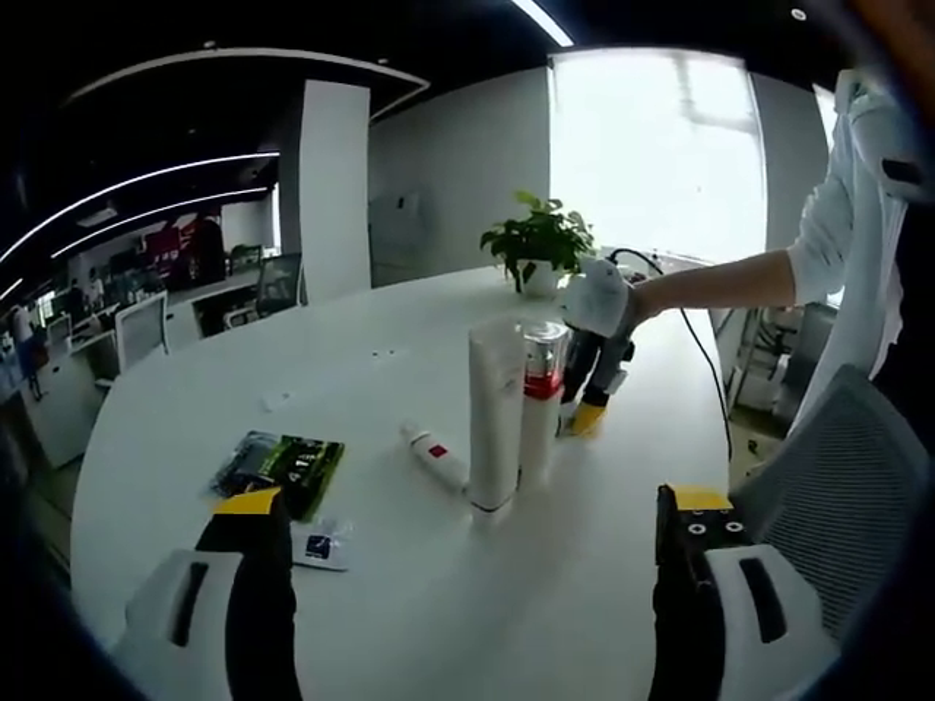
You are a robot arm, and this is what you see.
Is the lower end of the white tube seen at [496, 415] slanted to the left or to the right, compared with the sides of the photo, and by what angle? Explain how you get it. Ends: lower [493, 512]; upper [497, 318]
Result: 1 degree left.
